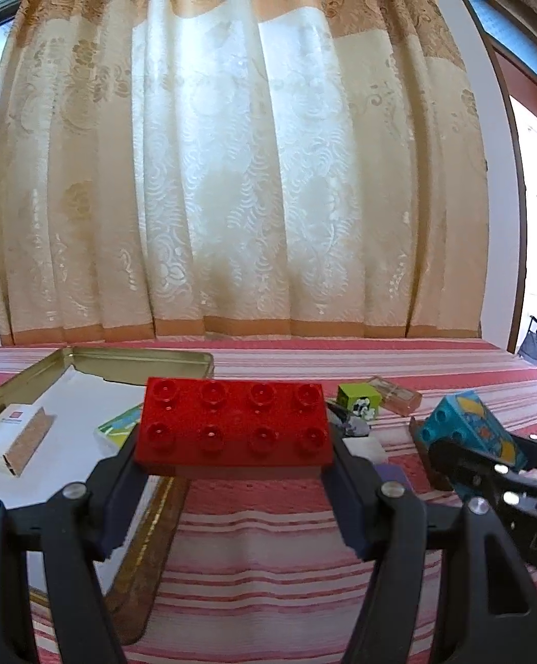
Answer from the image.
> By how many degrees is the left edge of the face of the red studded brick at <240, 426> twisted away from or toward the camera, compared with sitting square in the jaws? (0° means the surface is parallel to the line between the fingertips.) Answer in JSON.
{"direction": "toward", "degrees": 5}
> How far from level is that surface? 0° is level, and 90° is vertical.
40°
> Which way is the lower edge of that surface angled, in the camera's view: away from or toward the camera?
Toward
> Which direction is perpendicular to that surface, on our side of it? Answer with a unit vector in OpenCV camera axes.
(0.19, -0.56, -0.81)
